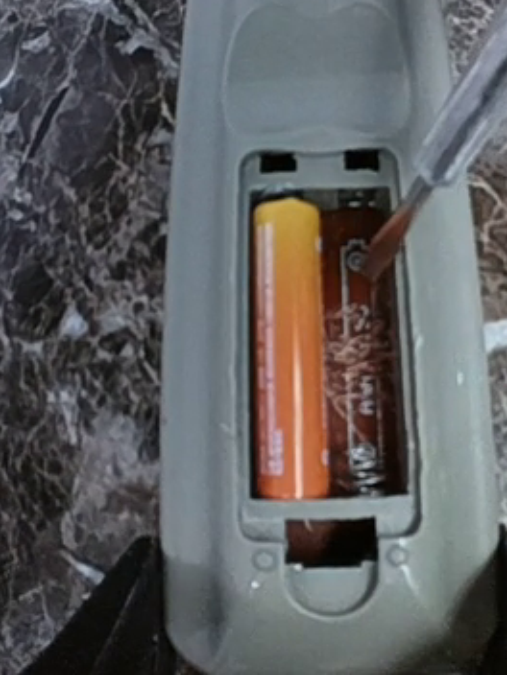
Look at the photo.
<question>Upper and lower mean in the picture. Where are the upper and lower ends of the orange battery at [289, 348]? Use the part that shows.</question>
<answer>[287, 198] and [292, 499]</answer>
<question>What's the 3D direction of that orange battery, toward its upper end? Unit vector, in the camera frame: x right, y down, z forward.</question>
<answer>(0.00, -0.99, 0.14)</answer>
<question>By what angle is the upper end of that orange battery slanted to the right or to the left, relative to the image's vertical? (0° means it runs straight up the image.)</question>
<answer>To the left by 1 deg</answer>
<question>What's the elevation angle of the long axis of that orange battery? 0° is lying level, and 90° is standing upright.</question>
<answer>4 deg</answer>
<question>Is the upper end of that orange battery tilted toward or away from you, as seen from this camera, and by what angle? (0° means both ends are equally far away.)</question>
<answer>Away from me by 7 deg</answer>
